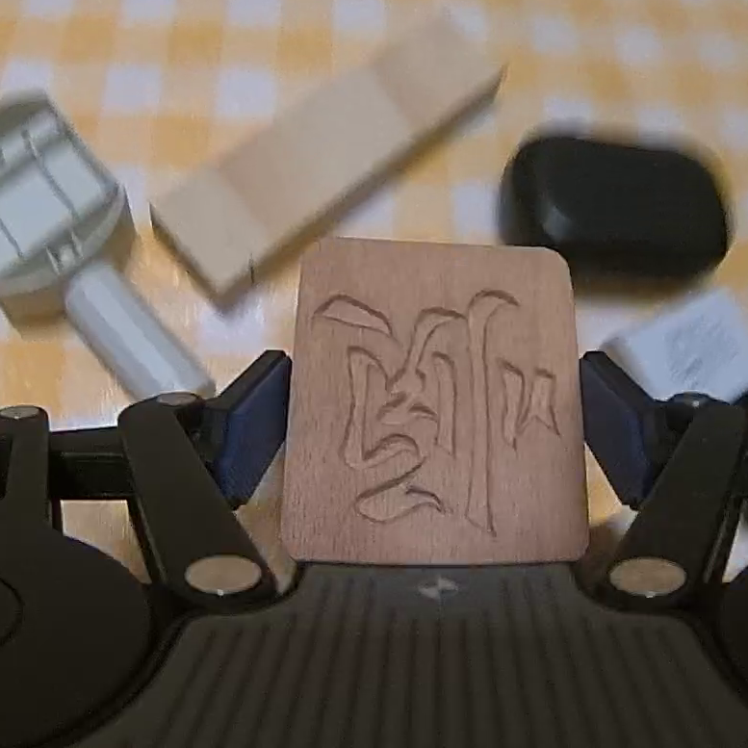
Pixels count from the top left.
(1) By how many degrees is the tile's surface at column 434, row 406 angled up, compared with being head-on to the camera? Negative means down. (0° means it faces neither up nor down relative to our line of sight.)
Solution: 16
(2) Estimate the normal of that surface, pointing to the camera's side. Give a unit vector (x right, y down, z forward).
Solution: (0.01, -0.31, -0.95)
